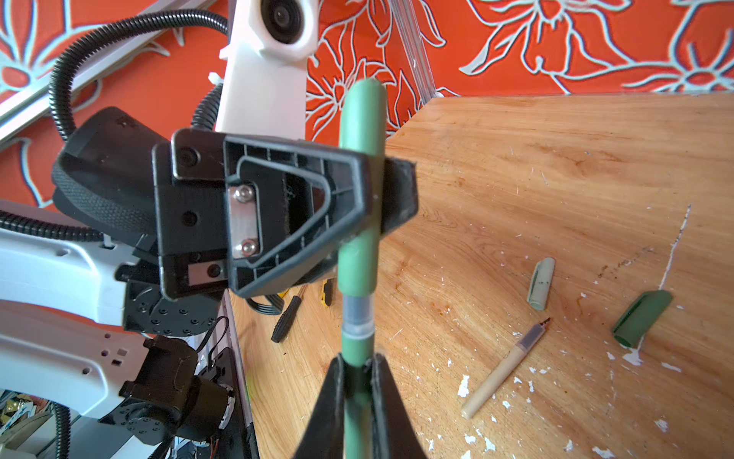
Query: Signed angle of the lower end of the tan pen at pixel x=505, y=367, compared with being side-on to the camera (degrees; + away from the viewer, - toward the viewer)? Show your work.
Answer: Ends: lower x=463, y=416; upper x=548, y=317
Axis, upper to lower (right, down, forward): x=-0.74, y=0.66, z=-0.13
Result: -10
